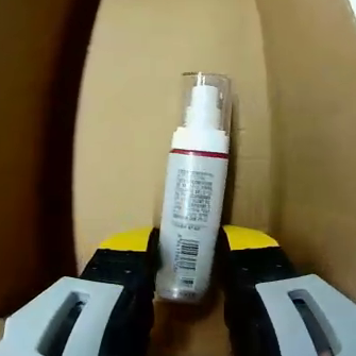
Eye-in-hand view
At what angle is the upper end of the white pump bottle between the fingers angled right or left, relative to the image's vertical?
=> Right by 7°.
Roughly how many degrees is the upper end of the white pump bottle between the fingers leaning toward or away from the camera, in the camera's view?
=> Away from the camera by 3°.
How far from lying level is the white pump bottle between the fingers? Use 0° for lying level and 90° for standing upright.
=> 8°.
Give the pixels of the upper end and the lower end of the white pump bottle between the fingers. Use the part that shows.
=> (208,72) and (178,302)
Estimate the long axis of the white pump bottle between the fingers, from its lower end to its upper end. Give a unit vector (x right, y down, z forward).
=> x=0.14, y=-0.99, z=0.08
